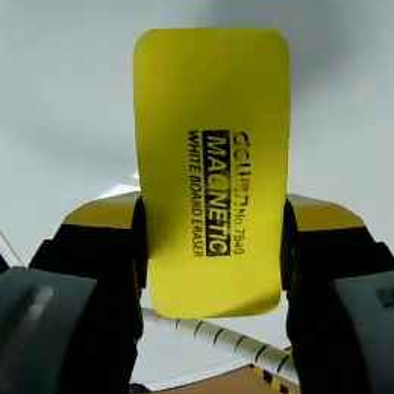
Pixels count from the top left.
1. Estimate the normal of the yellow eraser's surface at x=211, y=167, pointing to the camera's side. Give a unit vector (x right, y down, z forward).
(0.01, 0.36, -0.93)
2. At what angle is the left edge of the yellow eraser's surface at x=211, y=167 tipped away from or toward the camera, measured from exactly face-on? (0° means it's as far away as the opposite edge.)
3° toward
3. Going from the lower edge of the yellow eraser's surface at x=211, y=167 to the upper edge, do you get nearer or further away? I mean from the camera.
nearer
